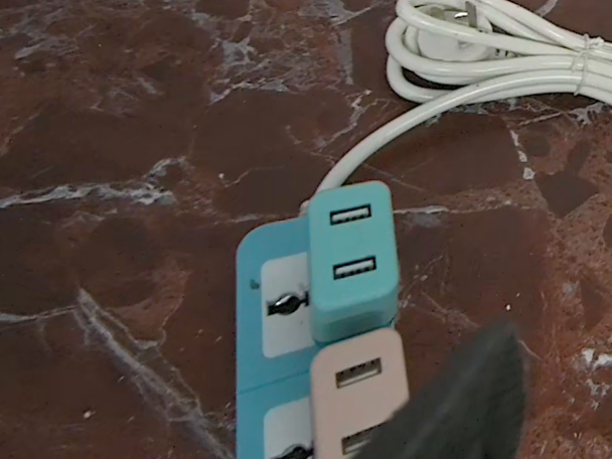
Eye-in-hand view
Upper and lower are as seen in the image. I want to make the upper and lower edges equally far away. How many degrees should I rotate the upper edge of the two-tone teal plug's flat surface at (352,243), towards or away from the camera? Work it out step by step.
Normal (right, down, forward): [-0.10, -0.37, -0.92]
Result: turn it towards the camera by 21 degrees
